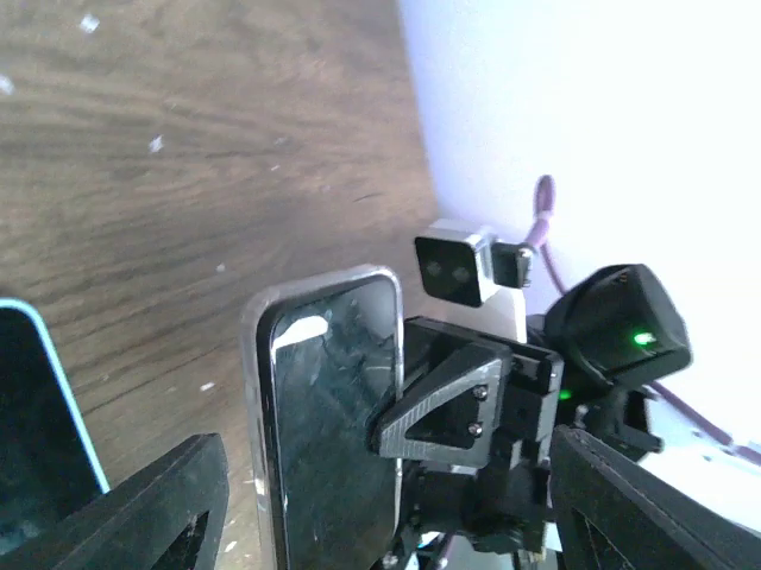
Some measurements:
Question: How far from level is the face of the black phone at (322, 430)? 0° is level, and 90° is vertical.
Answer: 18 degrees

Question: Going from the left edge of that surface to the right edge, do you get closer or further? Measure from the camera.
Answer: Further

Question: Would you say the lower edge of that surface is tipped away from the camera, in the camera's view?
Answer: Yes

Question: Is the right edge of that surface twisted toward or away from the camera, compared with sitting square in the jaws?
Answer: Away from the camera

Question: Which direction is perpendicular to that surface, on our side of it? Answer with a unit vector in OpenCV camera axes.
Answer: (0.77, 0.15, -0.62)

